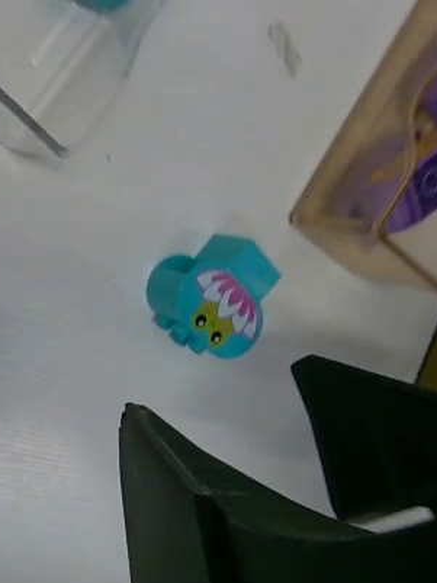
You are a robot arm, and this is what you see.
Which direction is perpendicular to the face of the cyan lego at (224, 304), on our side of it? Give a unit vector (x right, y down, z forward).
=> [0.60, 0.19, -0.78]
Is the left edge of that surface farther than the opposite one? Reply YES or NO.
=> NO
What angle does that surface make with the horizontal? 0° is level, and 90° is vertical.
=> 0°
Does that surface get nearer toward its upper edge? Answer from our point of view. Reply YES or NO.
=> YES
